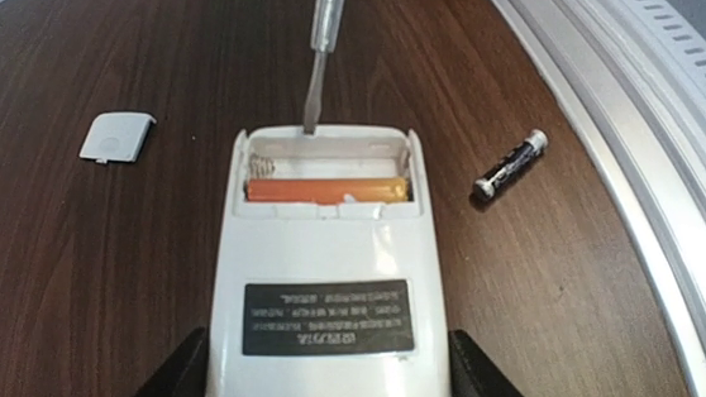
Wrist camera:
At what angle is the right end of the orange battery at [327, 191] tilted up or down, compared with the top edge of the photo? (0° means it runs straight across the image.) 0 deg.
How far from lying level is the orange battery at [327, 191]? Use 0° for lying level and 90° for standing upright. 12 deg.
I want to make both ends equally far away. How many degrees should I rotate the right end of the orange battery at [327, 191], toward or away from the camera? 0 deg.
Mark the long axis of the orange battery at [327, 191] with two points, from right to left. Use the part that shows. [408, 191] and [247, 190]
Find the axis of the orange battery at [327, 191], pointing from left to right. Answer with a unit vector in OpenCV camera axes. (1.00, 0.00, 0.06)
